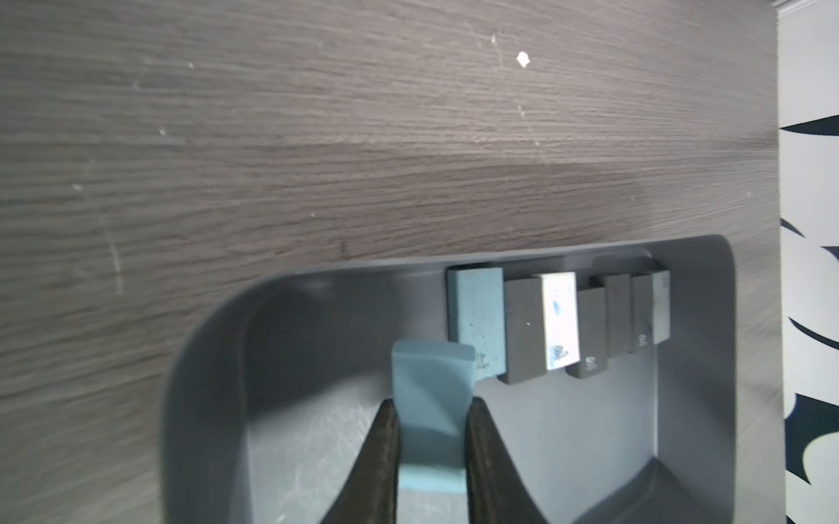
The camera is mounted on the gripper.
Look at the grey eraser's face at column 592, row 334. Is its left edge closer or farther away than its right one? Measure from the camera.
closer

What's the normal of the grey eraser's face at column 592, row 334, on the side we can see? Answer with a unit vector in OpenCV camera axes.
x=0.46, y=0.01, z=-0.89

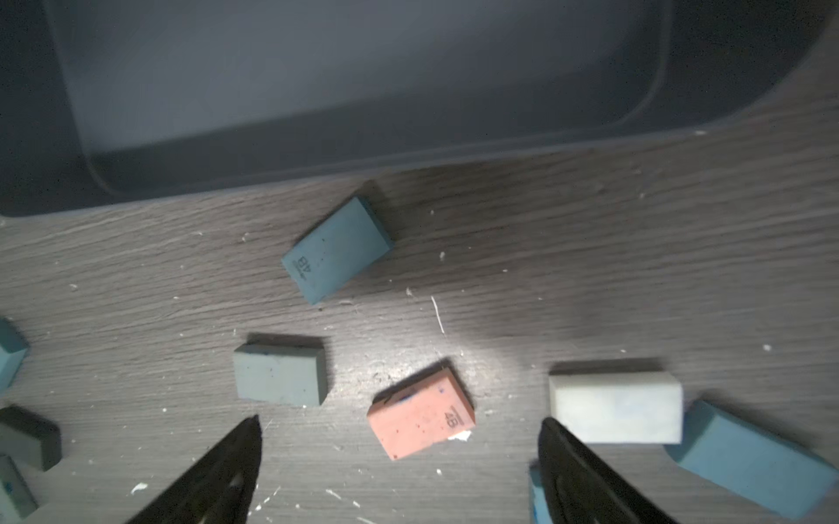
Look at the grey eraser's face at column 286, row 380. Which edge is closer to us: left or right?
right

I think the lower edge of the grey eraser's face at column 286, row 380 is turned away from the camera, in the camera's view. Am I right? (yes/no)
yes

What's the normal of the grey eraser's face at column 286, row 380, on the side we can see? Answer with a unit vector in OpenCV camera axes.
x=-0.14, y=0.19, z=-0.97

